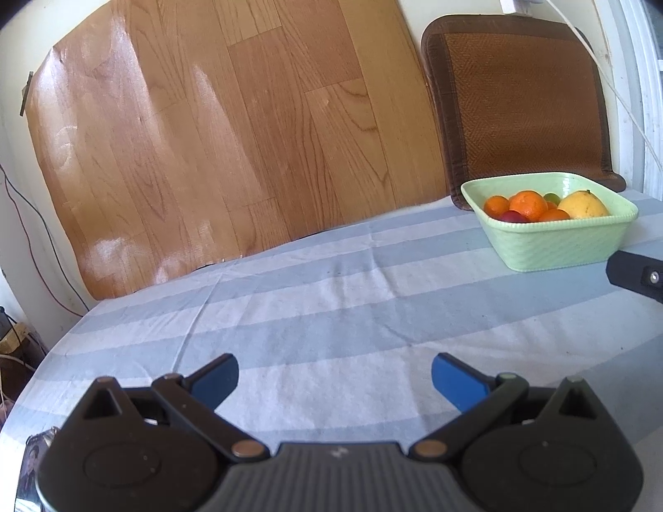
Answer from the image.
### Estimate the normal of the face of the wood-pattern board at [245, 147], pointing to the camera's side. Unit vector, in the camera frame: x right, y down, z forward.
x=-0.01, y=0.42, z=-0.91

